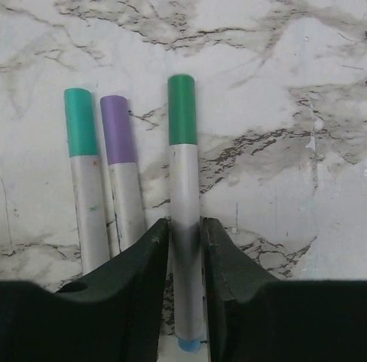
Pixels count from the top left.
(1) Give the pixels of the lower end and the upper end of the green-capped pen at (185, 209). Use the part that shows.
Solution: (189, 351) and (180, 74)
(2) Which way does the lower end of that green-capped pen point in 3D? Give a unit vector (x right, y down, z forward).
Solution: x=0.03, y=1.00, z=0.03
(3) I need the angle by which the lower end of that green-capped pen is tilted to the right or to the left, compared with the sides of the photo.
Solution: 2° to the right
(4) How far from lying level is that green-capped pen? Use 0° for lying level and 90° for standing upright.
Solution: 2°
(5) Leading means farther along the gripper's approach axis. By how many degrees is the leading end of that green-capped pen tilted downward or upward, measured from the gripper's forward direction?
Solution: 42° upward
